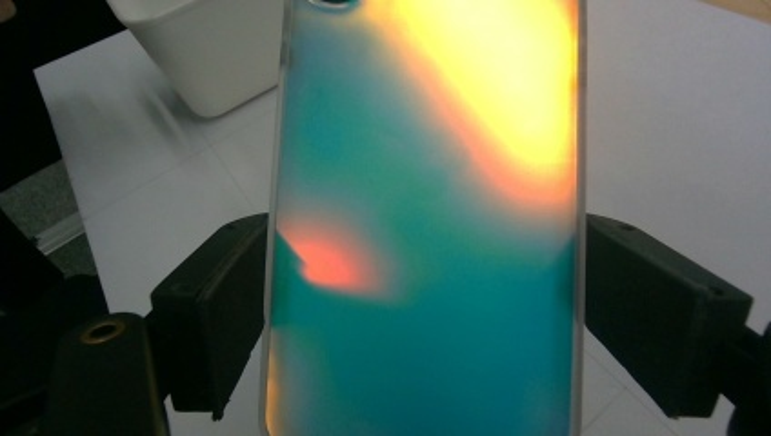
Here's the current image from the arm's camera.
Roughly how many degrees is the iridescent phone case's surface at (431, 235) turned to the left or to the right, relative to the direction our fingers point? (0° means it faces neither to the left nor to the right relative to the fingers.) 0°.
